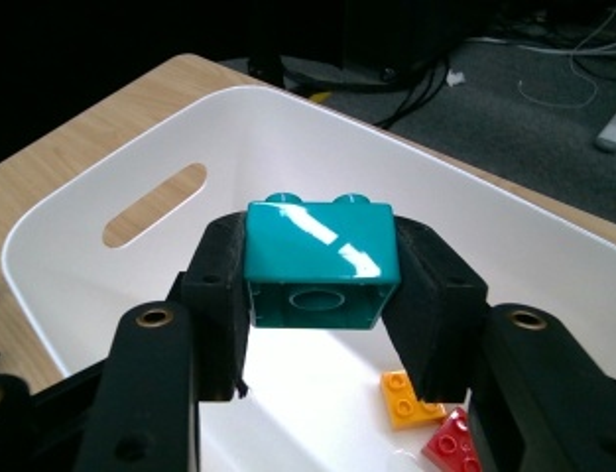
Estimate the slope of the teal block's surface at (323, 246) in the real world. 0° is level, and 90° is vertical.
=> 14 degrees.
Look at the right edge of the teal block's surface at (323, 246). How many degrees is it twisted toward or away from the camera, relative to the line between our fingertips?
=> 4 degrees toward the camera.
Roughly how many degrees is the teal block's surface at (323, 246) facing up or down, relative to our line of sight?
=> 24 degrees up.
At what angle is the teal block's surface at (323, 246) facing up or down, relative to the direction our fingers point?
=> 44 degrees up.
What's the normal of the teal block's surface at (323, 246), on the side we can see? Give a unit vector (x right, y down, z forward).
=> (-0.01, -0.43, -0.90)
